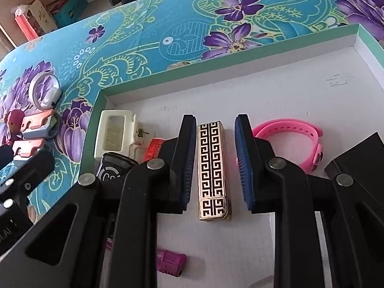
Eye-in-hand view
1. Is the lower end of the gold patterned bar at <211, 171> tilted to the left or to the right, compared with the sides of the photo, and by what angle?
4 degrees to the right
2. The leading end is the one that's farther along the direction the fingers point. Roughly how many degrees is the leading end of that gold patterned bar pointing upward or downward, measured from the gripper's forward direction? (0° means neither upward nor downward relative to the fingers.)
30 degrees upward
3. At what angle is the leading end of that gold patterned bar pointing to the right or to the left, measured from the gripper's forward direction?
4 degrees to the left
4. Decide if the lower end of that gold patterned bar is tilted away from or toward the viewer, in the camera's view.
toward the viewer
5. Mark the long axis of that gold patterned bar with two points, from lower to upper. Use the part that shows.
<215, 220> and <208, 121>
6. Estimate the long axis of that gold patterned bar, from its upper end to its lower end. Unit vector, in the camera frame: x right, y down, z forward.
x=0.01, y=0.91, z=-0.42
